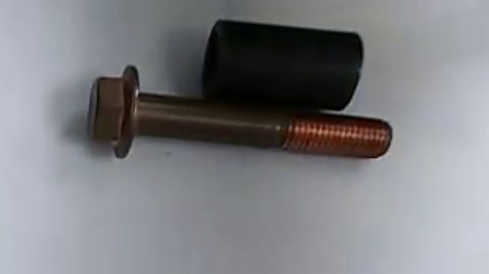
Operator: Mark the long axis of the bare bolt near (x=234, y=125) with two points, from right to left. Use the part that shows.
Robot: (x=391, y=142) and (x=88, y=110)
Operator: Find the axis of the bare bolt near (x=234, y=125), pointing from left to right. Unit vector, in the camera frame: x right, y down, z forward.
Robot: [0.93, 0.13, 0.34]
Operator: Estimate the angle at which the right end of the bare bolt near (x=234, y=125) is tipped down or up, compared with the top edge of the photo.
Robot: 6 degrees down
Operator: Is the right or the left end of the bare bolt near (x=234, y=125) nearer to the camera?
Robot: the left end
